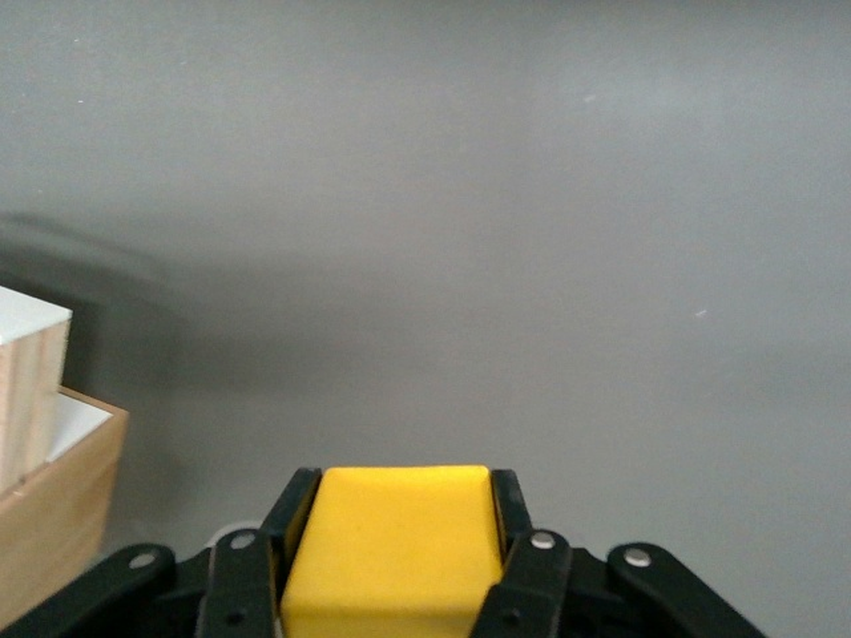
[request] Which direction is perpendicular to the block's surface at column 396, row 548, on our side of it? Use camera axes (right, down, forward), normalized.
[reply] [-0.02, -0.93, -0.37]
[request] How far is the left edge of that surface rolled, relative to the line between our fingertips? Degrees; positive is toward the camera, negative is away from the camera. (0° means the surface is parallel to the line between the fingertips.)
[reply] 0
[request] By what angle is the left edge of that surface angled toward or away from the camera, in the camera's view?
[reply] away from the camera by 4 degrees
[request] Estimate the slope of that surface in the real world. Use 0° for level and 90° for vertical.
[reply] 89 degrees
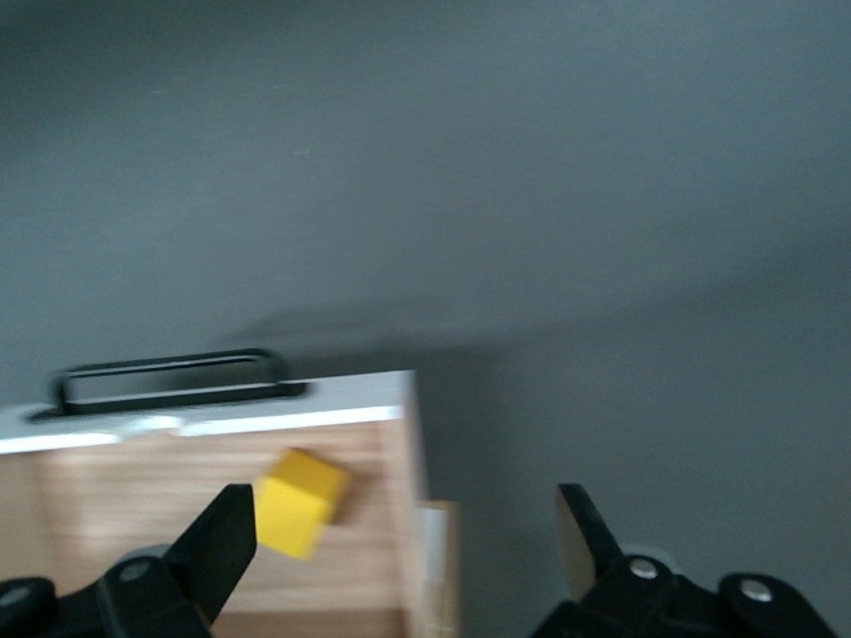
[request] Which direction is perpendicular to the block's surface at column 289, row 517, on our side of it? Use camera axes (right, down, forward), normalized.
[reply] [-0.03, 0.09, -1.00]
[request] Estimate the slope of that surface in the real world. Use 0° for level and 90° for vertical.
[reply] 9 degrees
